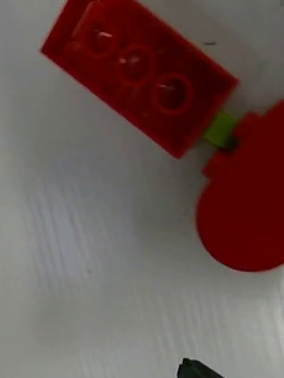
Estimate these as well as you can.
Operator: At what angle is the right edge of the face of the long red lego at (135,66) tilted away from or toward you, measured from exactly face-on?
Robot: toward me by 10°
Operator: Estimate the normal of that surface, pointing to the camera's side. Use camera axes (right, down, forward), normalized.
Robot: [-0.16, 0.14, -0.98]
